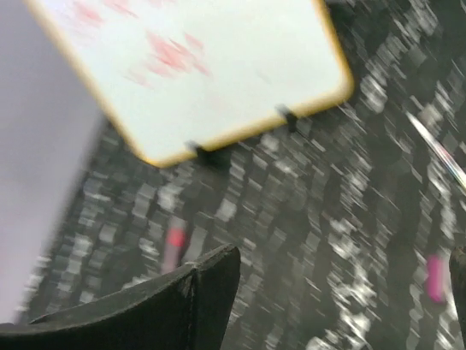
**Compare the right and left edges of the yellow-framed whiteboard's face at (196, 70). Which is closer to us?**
right

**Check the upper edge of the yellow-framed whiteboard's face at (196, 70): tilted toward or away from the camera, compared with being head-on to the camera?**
toward

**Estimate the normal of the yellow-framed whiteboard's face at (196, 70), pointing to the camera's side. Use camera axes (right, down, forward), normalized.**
(-0.43, 0.45, -0.79)

